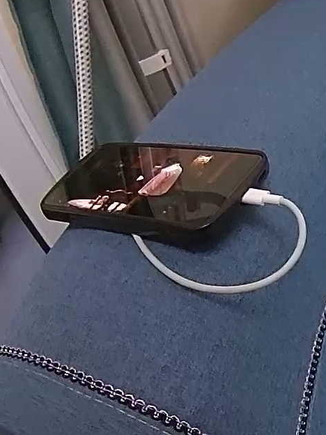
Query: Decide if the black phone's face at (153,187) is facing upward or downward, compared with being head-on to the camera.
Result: Upward
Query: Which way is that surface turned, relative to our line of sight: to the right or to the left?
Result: To the left
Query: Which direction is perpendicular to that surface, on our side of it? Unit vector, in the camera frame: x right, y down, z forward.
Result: [-0.34, -0.76, -0.55]
